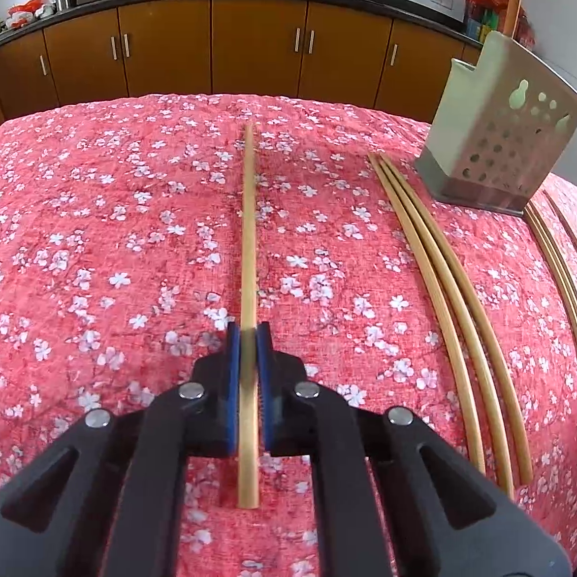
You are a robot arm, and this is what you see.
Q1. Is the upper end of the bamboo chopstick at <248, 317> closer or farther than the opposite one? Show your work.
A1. Ends: upper <249, 123>; lower <247, 508>
Axis, lower to upper (right, down, forward): [-0.07, -0.83, 0.55]
Result: Farther

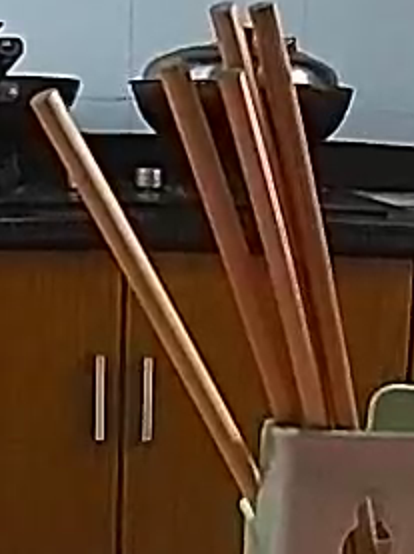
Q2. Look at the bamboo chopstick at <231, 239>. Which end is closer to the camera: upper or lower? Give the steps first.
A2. Ends: lower <290, 418>; upper <169, 62>
Axis, upper to lower (right, down, forward): [0.29, 0.84, 0.46]
Result: Upper

